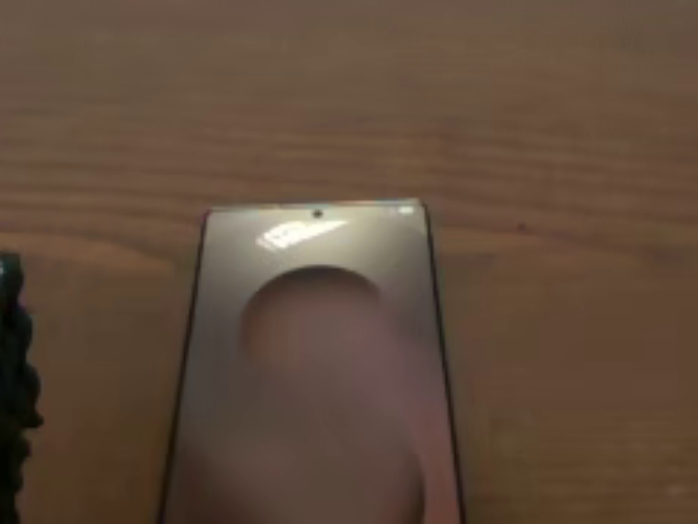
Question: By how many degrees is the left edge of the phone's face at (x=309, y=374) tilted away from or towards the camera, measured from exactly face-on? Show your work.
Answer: Normal (right, down, forward): [-0.02, -0.62, -0.79]
Result: 3° away from the camera

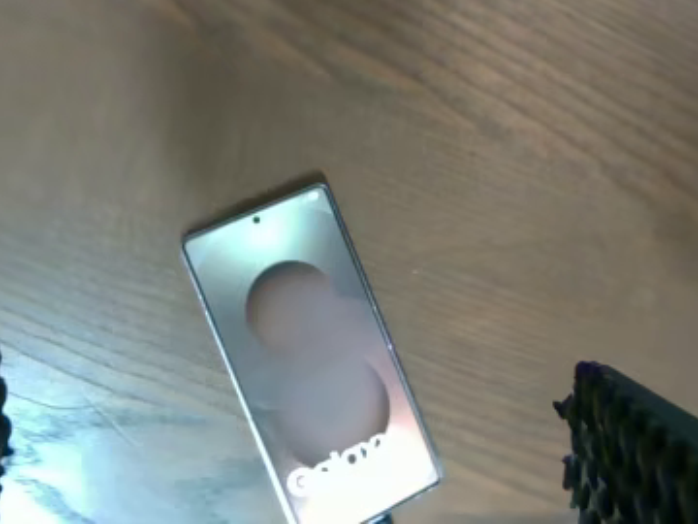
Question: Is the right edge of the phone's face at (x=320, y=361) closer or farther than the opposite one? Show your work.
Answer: Normal (right, down, forward): [0.27, 0.05, -0.96]
Result: farther

